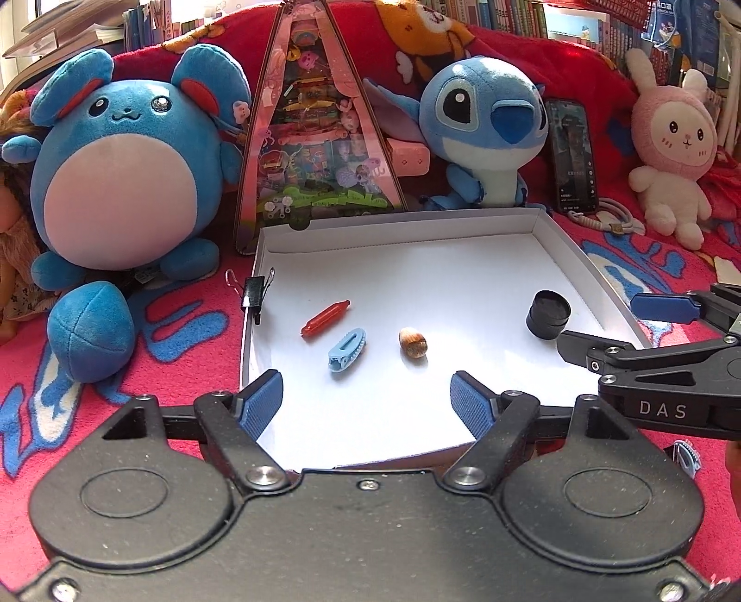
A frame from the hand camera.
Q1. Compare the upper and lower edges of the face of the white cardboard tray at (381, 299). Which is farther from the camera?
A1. The upper edge.

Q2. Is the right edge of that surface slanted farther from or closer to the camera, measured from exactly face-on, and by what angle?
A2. Farther from the camera by 4 degrees.

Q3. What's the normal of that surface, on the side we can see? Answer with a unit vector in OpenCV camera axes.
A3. x=0.02, y=-0.70, z=-0.72

